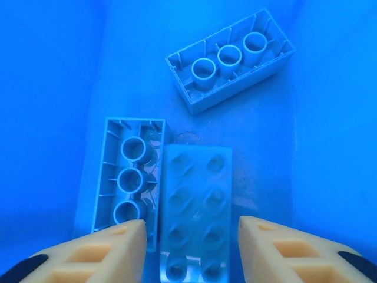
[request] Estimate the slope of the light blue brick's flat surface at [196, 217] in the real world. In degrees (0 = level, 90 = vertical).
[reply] 12 deg
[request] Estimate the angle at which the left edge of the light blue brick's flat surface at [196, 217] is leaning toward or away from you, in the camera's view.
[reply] away by 1 deg
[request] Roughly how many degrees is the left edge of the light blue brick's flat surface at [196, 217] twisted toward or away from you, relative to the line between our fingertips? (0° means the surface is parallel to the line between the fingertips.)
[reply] away by 2 deg
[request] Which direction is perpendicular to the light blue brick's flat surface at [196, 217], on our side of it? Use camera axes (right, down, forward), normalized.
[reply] [-0.05, 0.02, -1.00]
